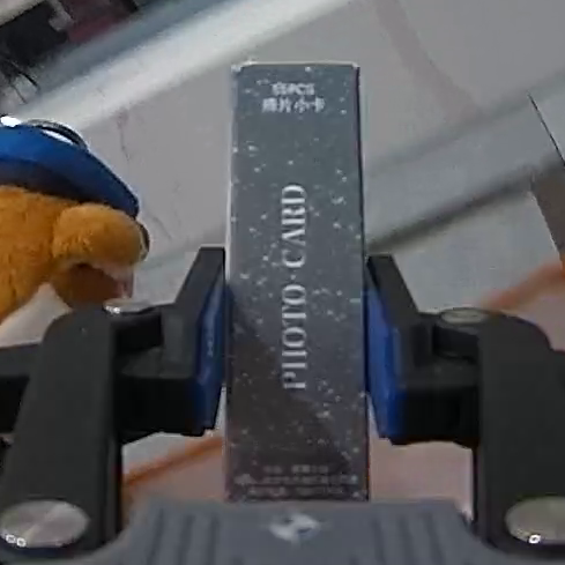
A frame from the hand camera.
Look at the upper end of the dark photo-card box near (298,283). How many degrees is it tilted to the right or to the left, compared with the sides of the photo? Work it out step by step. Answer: Ends: upper (301,62); lower (295,503)
Result: to the right by 1 degree
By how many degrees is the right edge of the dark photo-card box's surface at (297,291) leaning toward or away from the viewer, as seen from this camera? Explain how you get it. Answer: Normal (right, down, forward): (-0.03, -0.26, -0.97)
Result: toward the viewer by 1 degree
